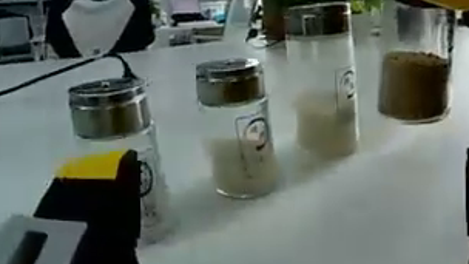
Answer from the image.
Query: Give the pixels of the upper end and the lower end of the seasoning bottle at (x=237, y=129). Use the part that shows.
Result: (x=228, y=59) and (x=249, y=197)
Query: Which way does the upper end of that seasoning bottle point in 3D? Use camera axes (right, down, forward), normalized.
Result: x=-0.12, y=-0.94, z=-0.31
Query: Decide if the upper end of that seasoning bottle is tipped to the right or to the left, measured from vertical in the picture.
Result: left
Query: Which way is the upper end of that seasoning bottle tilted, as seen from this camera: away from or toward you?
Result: toward
